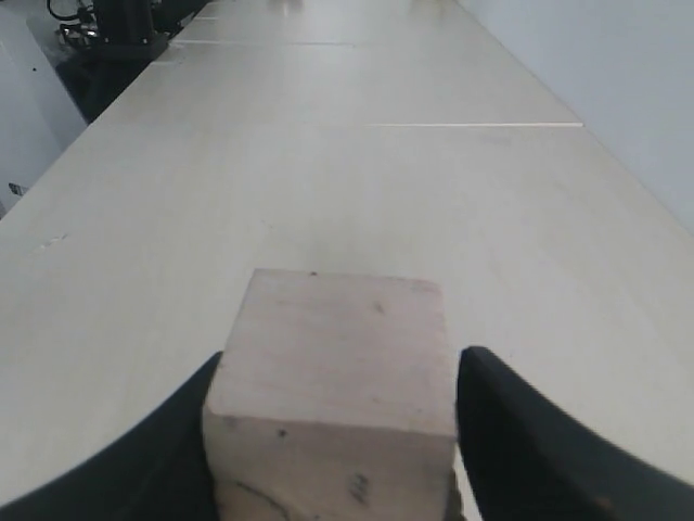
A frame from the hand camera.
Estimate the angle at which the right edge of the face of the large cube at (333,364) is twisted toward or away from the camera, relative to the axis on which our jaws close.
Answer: 2 degrees toward
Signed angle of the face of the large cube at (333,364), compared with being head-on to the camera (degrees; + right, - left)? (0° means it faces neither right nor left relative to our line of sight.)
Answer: -1
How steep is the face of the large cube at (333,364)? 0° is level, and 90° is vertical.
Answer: 1 degree
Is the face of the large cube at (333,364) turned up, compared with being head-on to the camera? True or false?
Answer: true
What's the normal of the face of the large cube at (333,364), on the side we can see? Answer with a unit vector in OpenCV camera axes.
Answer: x=0.00, y=-0.78, z=-0.62
